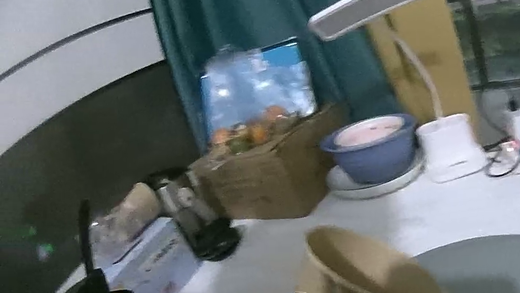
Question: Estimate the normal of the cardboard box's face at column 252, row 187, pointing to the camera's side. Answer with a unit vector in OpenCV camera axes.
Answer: (-0.60, 0.47, -0.64)

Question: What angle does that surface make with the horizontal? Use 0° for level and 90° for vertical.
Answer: 86 degrees.

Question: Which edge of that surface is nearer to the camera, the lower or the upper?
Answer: Upper.

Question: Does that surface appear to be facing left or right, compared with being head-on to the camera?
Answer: Left.

